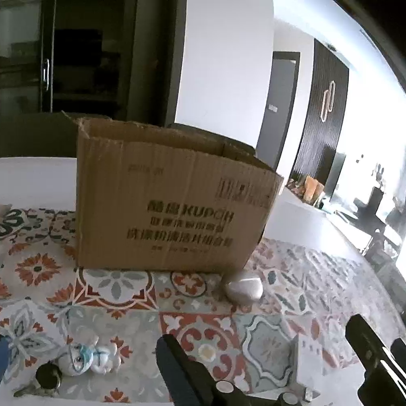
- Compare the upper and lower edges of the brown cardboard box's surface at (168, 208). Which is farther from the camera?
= the lower edge
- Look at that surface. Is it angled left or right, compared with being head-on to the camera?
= right
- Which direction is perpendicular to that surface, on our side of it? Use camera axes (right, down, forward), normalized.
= (0.38, 0.47, -0.80)
